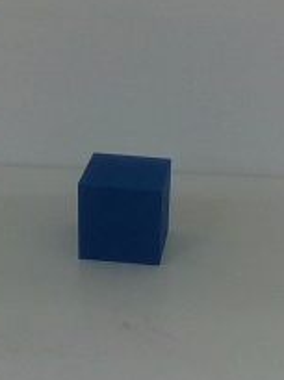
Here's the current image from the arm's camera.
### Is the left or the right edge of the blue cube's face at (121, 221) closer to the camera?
the right edge

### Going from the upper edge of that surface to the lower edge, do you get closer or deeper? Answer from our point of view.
deeper

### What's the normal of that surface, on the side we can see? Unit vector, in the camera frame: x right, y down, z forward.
[-0.16, 0.54, -0.82]

